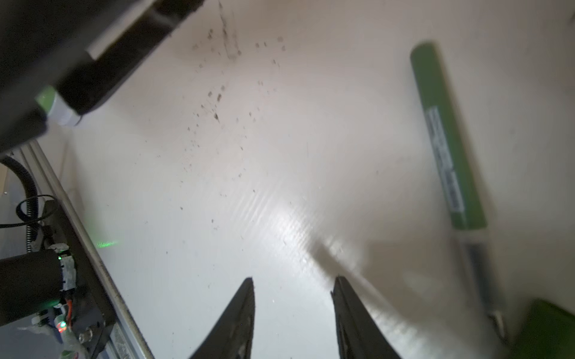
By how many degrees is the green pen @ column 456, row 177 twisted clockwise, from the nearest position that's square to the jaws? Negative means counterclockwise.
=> -13
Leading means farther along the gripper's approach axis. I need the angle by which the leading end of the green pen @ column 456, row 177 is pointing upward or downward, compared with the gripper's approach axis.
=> 57 degrees up
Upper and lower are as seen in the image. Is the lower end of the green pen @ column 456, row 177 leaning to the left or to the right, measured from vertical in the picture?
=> right
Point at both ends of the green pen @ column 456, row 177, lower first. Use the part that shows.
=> column 499, row 342 and column 420, row 43
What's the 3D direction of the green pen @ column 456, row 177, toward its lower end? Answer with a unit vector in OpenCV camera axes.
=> x=0.19, y=0.98, z=-0.09
